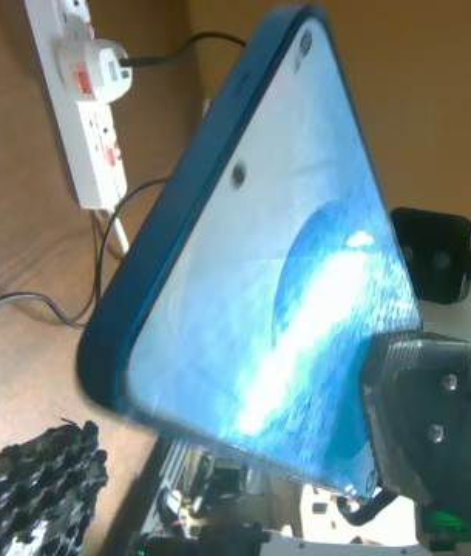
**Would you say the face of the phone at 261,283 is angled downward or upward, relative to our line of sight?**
Down

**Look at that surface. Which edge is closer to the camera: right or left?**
Left

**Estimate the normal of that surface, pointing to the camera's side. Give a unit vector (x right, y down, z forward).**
[0.82, 0.20, -0.54]

